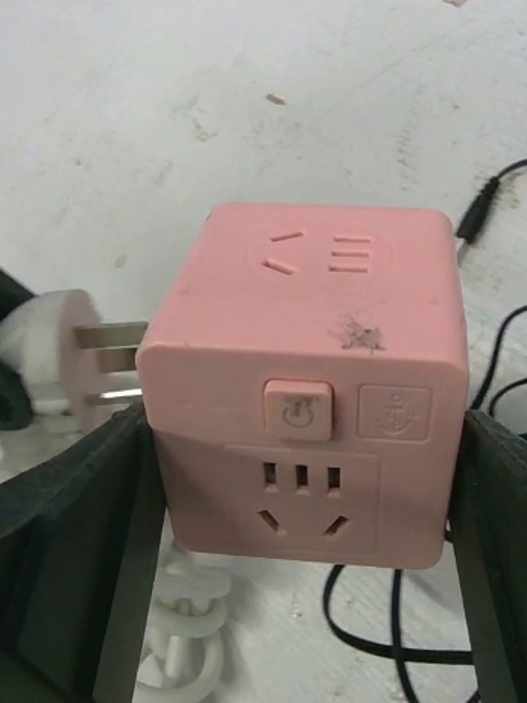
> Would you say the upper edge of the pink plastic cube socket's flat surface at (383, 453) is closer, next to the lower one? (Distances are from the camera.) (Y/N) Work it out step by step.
Normal (right, down, forward): [-0.18, 0.58, -0.79]
Result: Y
